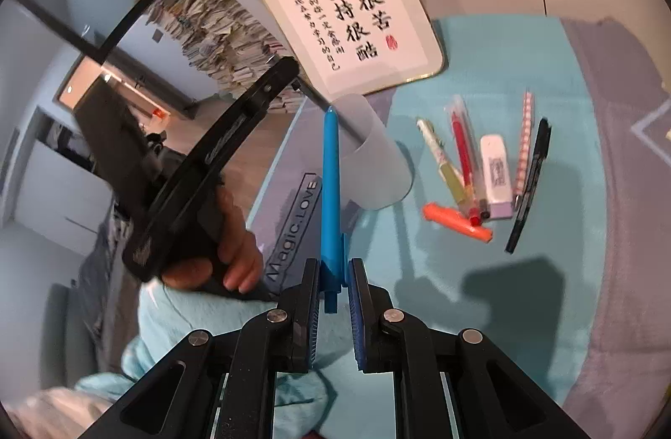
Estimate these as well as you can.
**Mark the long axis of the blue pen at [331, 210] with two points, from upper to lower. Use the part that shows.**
[330, 107] and [332, 312]

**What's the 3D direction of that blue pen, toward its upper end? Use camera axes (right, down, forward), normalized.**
[-0.02, -0.85, 0.53]

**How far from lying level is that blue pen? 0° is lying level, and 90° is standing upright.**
7°.

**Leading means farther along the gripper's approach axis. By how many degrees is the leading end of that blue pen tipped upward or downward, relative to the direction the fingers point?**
39° up.

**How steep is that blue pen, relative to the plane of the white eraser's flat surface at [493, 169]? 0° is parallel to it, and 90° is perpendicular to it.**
11°.

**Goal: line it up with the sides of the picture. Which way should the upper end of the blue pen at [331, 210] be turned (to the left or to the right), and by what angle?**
Turn it 1° right.

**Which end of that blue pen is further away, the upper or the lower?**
Upper.

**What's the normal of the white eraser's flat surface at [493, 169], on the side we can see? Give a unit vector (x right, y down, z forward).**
[-0.55, -0.25, -0.79]

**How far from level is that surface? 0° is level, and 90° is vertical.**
4°.

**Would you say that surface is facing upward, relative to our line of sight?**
Yes.

